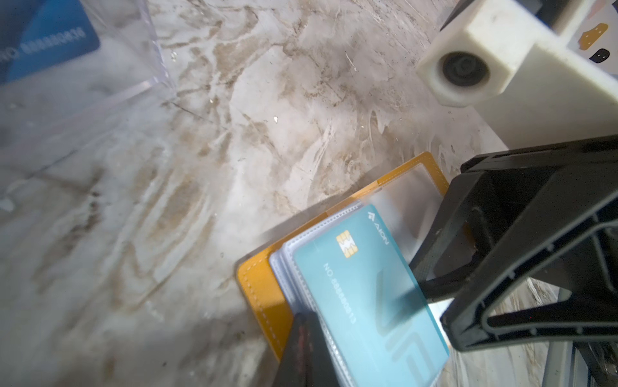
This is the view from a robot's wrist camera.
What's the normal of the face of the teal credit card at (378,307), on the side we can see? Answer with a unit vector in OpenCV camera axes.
x=0.40, y=-0.31, z=-0.86
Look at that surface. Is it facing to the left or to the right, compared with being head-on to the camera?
To the right.
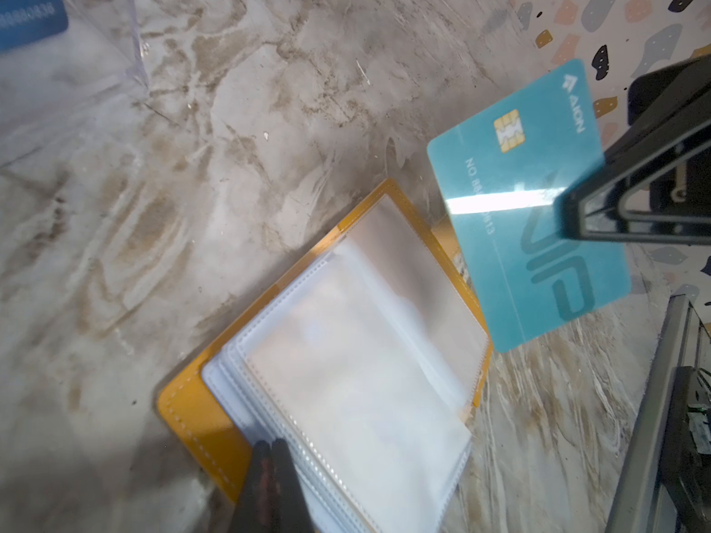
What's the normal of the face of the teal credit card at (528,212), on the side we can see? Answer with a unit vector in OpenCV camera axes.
x=0.23, y=0.18, z=-0.96
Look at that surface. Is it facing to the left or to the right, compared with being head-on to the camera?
To the right.
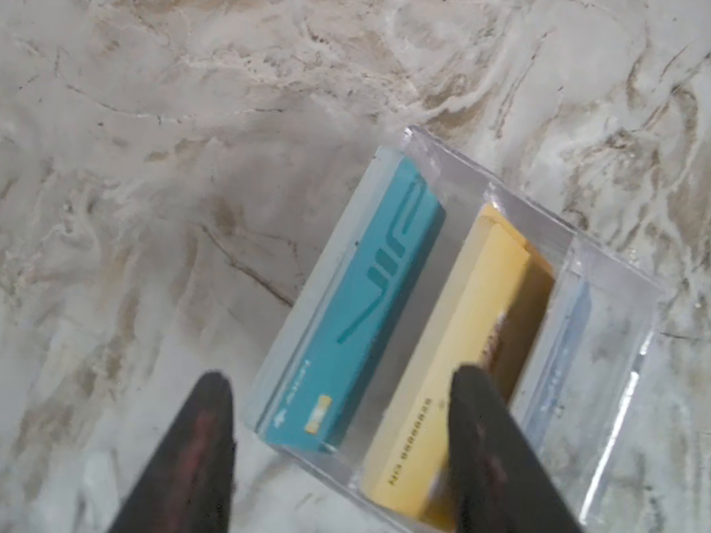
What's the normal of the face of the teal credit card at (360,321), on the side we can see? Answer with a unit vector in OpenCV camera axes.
x=0.65, y=0.32, z=-0.69
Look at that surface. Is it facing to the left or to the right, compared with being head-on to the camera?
To the right.
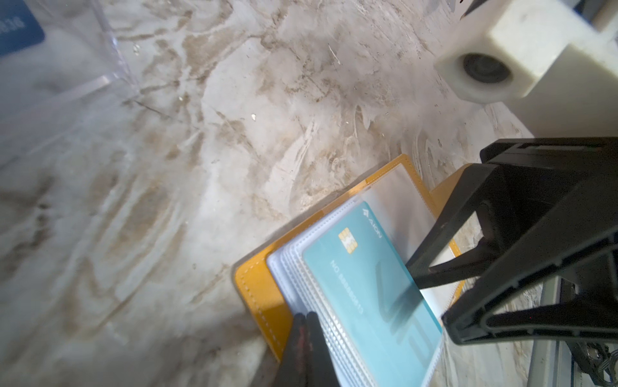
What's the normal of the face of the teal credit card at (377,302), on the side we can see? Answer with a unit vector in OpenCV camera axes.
x=0.50, y=-0.36, z=-0.79
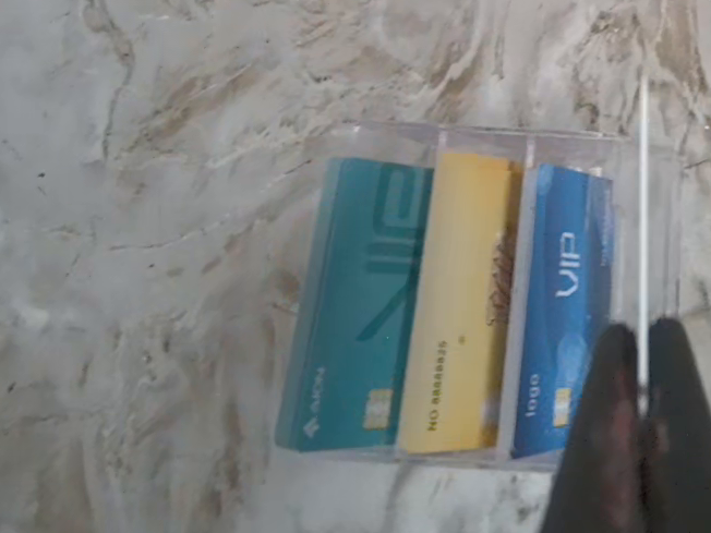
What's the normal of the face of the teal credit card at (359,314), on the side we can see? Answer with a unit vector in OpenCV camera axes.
x=0.33, y=0.03, z=-0.94
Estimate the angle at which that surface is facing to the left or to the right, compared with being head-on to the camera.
To the right by 20°.
